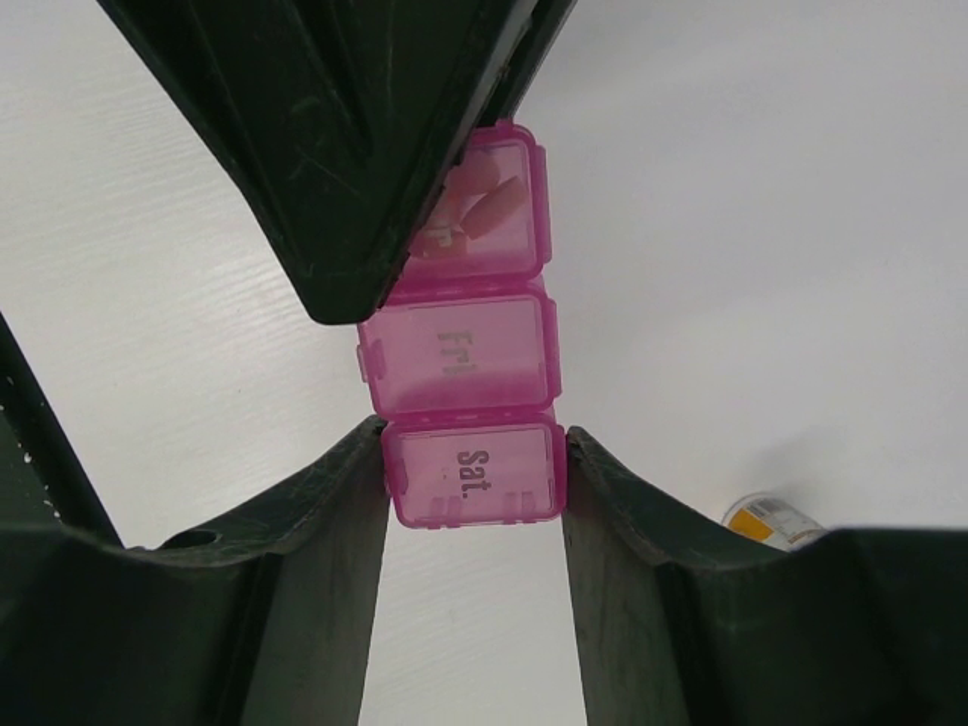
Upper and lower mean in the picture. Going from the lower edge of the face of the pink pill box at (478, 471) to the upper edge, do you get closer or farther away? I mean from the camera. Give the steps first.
Normal (right, down, forward): (-0.03, 0.37, -0.93)
Result: Closer.

